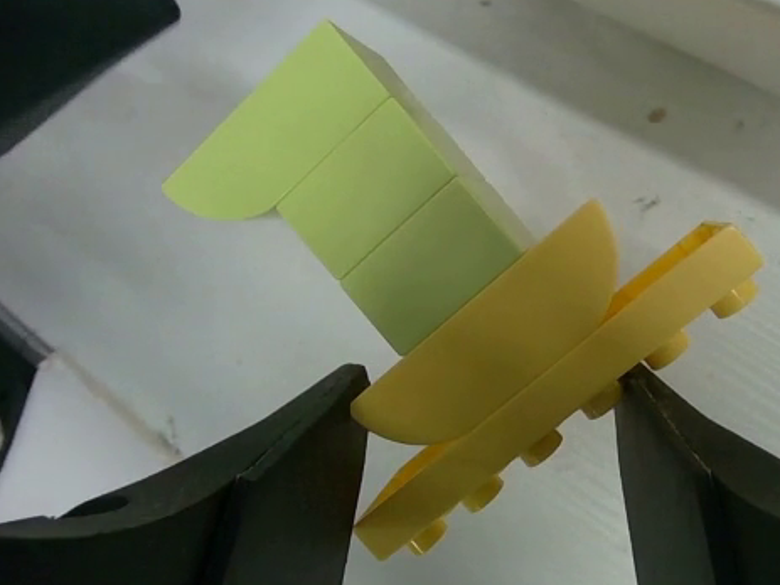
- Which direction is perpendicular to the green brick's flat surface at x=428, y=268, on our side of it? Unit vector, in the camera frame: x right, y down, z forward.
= (-0.28, 0.19, -0.94)
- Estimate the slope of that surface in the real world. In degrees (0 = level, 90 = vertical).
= 17°
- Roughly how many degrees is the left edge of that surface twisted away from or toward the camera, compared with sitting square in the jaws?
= Away by 6°
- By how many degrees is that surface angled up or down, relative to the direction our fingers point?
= Up by 40°
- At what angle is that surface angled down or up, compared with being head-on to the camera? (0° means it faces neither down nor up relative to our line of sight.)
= Down by 9°
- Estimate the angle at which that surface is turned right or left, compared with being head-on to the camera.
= Left by 13°
